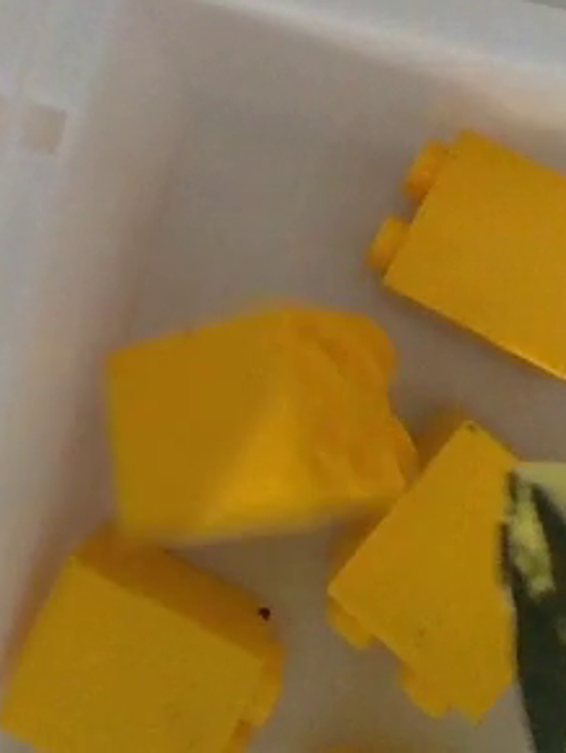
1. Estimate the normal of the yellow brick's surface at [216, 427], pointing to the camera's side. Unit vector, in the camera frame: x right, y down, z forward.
(0.00, -0.45, -0.89)
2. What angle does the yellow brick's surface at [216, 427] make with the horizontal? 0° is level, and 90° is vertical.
29°.
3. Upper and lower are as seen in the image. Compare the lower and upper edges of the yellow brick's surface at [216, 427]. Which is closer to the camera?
Lower.
